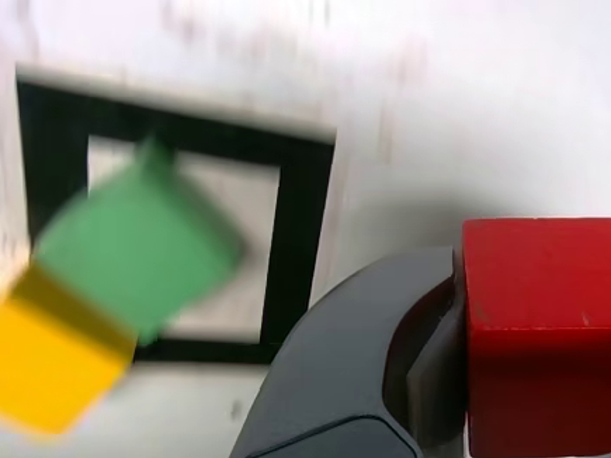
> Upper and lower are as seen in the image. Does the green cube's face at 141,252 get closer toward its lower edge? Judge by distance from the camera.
no
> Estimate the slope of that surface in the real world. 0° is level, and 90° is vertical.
1°
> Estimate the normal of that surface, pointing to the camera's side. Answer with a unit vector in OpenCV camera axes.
[0.08, 0.31, -0.95]
